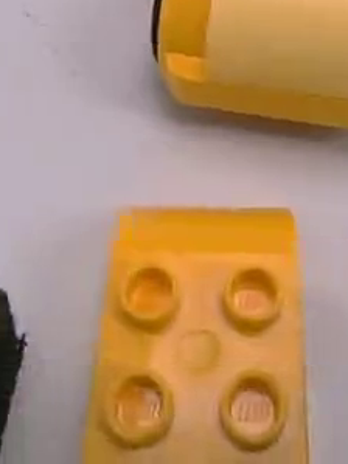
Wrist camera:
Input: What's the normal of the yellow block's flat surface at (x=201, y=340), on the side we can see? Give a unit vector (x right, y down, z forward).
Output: [-0.12, -0.37, -0.92]
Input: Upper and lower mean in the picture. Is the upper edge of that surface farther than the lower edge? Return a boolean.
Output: True
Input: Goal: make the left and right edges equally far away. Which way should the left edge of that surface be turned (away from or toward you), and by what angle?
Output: Turn it 5° toward me
